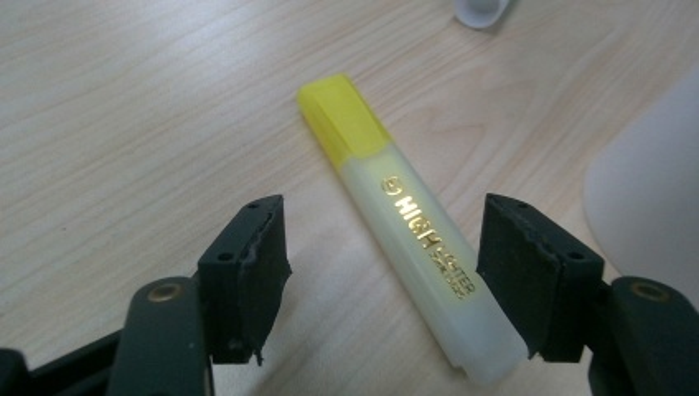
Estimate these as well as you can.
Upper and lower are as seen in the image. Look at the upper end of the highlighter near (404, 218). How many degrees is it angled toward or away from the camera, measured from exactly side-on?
21° away.
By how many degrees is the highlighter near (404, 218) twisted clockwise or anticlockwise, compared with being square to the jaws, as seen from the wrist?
34° anticlockwise.
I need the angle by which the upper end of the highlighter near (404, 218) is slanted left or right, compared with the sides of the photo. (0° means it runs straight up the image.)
31° left.
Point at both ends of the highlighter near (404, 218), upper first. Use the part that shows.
(319, 76) and (499, 377)
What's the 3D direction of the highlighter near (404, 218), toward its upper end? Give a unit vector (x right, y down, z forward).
[-0.43, -0.81, 0.40]
